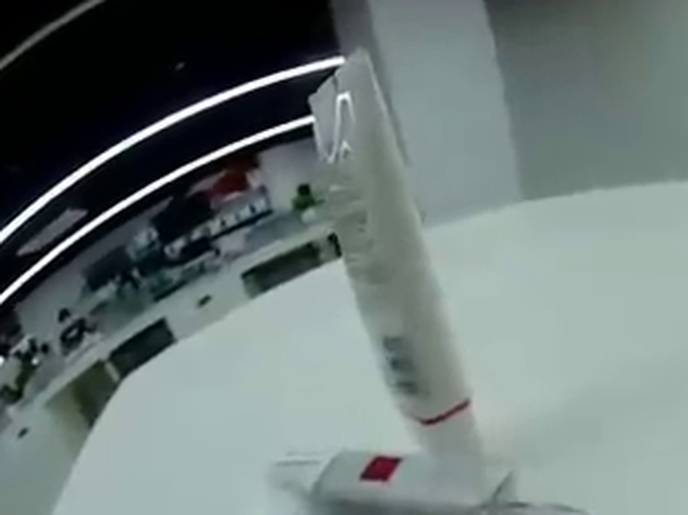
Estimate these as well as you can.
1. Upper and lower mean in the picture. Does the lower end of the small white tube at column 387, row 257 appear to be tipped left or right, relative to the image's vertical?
Right.
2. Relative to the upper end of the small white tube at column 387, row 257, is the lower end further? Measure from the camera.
Yes.
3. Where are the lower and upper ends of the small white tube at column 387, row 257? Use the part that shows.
column 451, row 461 and column 332, row 59
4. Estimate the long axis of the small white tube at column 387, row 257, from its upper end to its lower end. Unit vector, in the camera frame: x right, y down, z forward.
(0.33, 0.94, 0.12)
